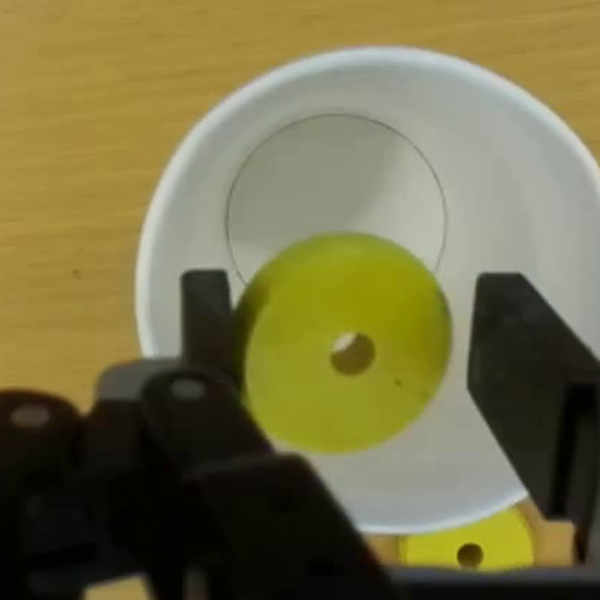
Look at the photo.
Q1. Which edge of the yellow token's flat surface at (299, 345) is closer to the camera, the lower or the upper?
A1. Upper

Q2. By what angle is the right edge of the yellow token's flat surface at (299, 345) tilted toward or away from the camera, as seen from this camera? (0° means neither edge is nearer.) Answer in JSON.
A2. {"direction": "none", "degrees": 0}

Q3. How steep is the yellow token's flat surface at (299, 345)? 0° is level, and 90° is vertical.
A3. 10°

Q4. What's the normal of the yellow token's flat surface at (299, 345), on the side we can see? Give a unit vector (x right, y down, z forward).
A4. (0.01, 0.37, -0.93)

